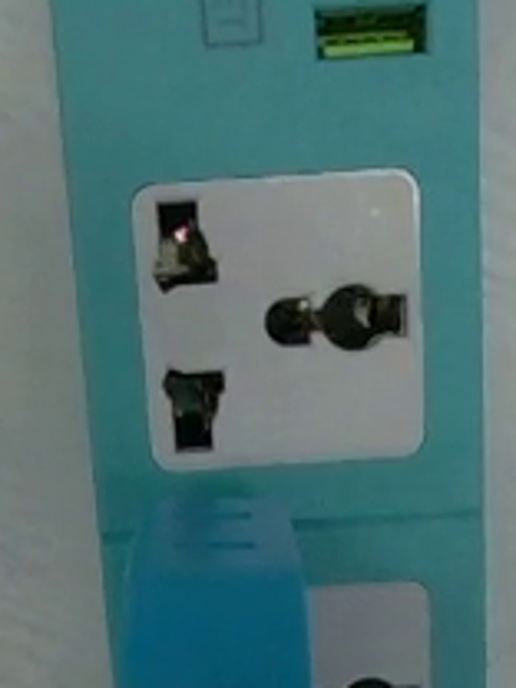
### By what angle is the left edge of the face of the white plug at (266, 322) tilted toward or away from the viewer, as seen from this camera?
0 degrees

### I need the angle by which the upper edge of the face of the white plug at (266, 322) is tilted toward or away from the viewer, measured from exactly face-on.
2 degrees toward the viewer

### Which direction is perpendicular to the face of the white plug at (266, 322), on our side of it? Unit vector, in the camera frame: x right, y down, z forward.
[0.00, 0.06, -1.00]

